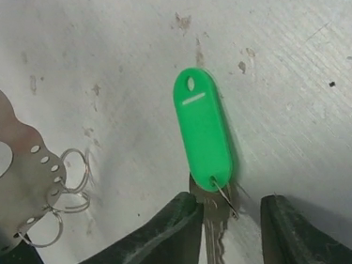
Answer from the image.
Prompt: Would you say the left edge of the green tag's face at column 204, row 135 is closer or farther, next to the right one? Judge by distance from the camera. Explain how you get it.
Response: Normal (right, down, forward): [-0.61, 0.12, -0.78]
Result: Farther

